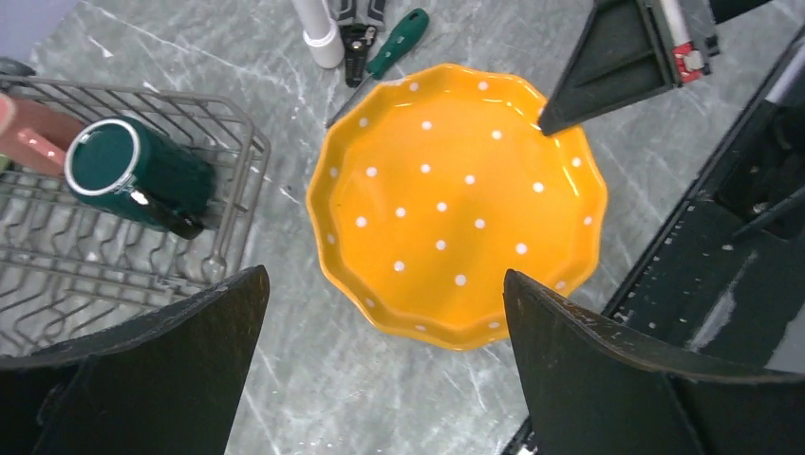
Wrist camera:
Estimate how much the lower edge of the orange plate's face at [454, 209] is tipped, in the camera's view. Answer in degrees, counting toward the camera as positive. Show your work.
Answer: Normal (right, down, forward): x=-0.03, y=-0.28, z=-0.96
Result: 19
